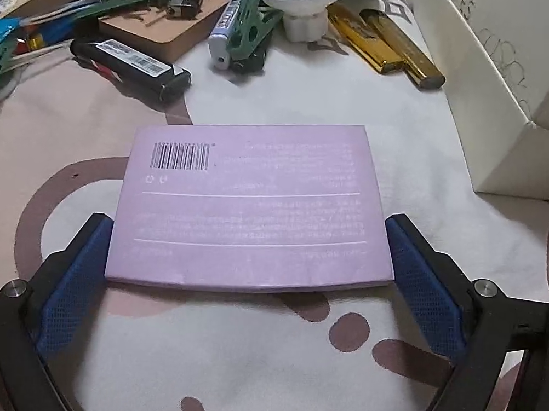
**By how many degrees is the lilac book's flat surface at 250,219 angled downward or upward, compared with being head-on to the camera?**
23° upward.

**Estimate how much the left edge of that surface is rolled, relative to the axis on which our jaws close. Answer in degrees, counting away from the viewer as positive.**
1

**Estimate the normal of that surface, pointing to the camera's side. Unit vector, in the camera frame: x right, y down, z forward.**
x=0.04, y=-0.42, z=-0.91

